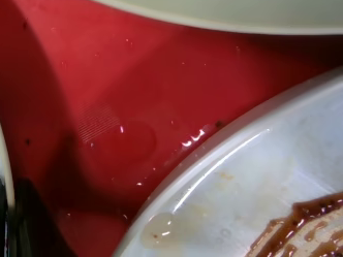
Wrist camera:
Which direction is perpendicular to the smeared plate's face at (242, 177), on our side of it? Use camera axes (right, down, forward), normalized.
[0.23, 0.44, -0.87]

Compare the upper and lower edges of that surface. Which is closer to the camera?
the upper edge

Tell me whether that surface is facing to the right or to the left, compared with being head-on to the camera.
to the right

